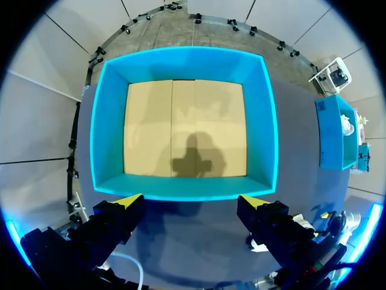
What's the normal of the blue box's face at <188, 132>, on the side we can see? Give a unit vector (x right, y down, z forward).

x=0.02, y=-0.02, z=-1.00

